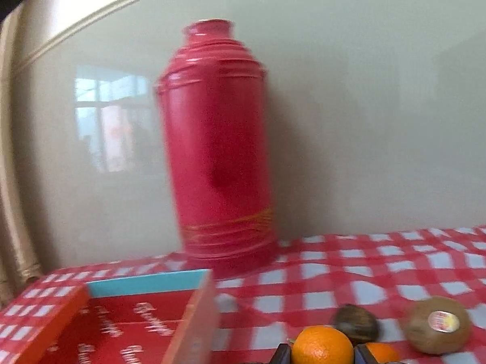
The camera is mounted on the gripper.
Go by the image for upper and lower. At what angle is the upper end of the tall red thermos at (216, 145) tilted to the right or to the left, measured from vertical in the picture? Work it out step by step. Ends: upper (211, 18); lower (234, 273)
Result: 5 degrees to the left.
